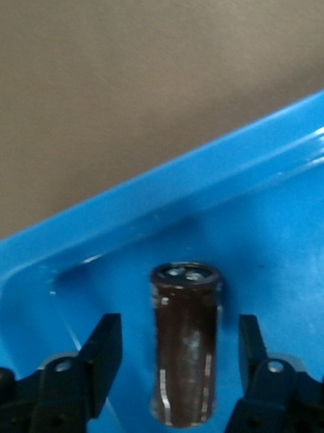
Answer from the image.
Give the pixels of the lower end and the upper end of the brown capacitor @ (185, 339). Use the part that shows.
(184, 428) and (186, 262)

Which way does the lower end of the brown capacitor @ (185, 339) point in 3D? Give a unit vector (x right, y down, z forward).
[0.00, 0.98, 0.20]

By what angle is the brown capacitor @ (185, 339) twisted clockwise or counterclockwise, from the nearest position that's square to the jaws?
clockwise by 2°

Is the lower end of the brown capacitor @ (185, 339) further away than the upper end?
yes

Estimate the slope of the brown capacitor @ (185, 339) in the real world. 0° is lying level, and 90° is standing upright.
2°

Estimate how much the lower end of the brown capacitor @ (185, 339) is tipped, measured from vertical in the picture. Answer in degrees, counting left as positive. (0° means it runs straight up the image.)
1

